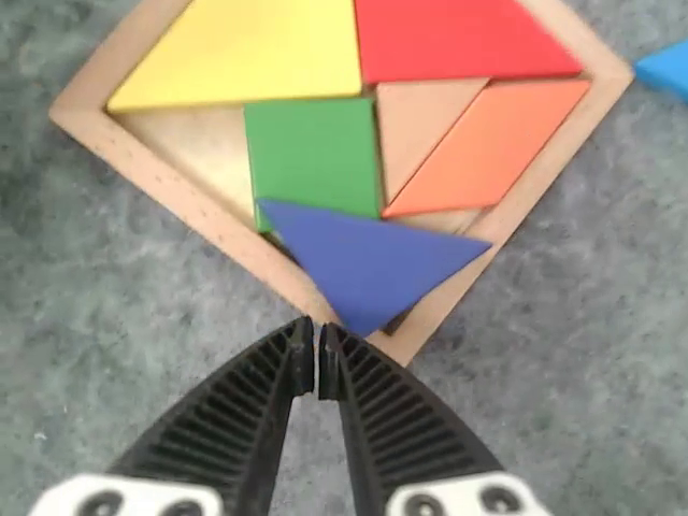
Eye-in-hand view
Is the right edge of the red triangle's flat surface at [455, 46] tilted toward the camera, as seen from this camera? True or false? false
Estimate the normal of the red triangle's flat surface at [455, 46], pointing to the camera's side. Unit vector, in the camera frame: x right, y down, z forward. x=0.15, y=0.08, z=-0.99
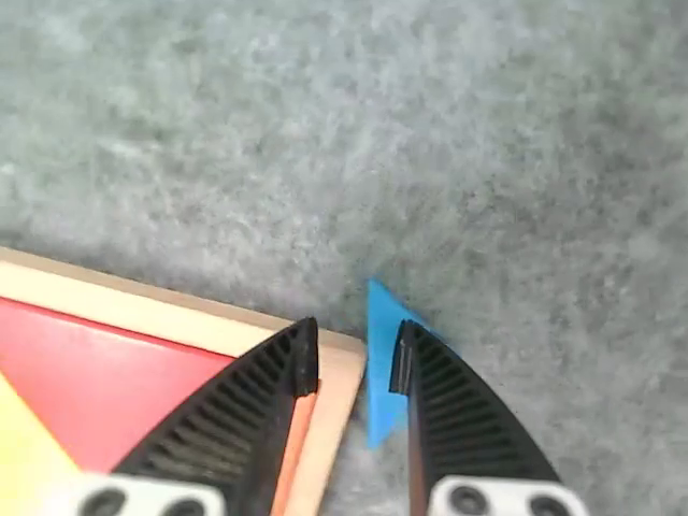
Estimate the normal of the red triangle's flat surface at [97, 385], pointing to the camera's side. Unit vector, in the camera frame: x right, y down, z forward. x=0.00, y=0.30, z=-0.96
